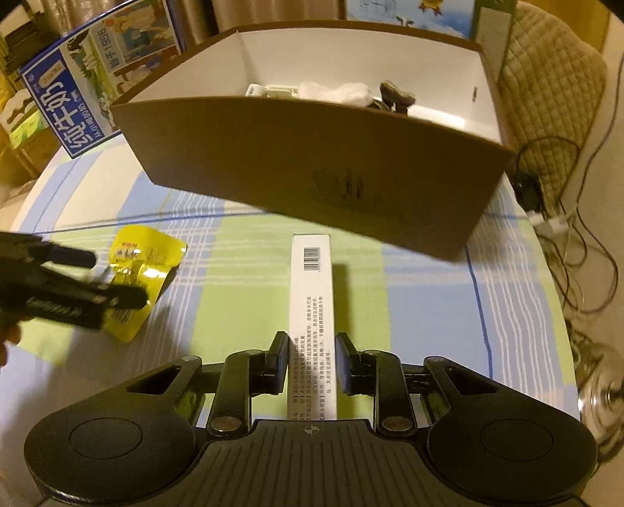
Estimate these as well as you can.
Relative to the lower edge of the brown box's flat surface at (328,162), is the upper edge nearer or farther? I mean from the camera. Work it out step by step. Normal (right, down, forward): [-0.38, 0.81, -0.46]
Result: Nearer
